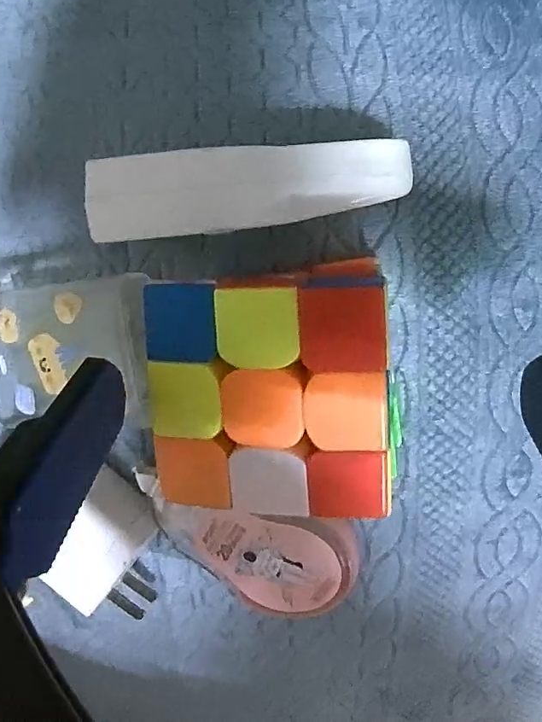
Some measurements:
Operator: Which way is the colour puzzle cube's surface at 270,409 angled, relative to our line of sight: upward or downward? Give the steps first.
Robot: Normal (right, down, forward): x=-0.24, y=0.23, z=-0.94
Result: Down.
